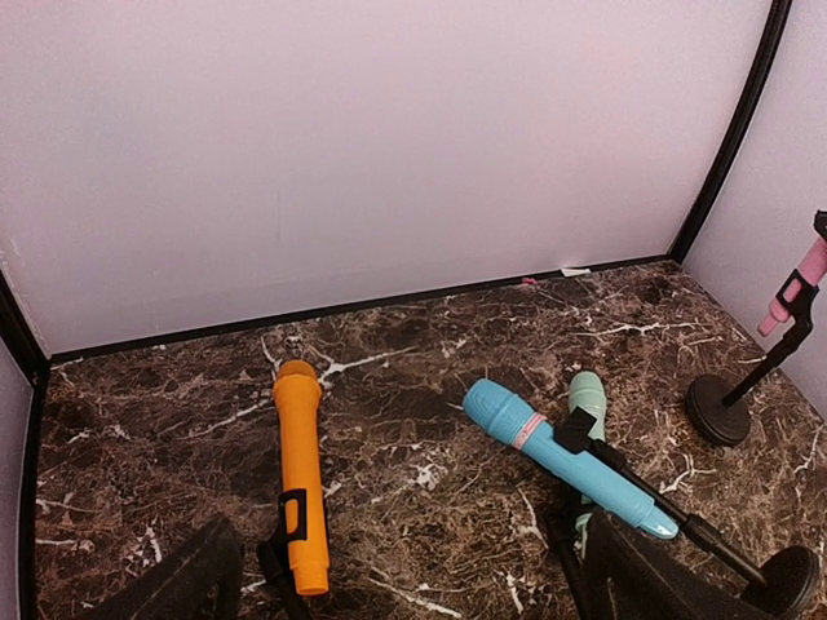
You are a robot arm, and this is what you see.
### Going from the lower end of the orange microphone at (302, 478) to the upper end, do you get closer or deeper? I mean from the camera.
Deeper

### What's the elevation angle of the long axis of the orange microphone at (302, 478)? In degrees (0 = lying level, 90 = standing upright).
2 deg

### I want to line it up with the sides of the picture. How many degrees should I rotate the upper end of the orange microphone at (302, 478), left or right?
Turn it right by 5 deg

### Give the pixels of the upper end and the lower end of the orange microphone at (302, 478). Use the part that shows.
(294, 360) and (314, 595)

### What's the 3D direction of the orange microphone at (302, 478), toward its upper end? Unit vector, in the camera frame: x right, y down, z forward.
[-0.22, -0.64, 0.73]

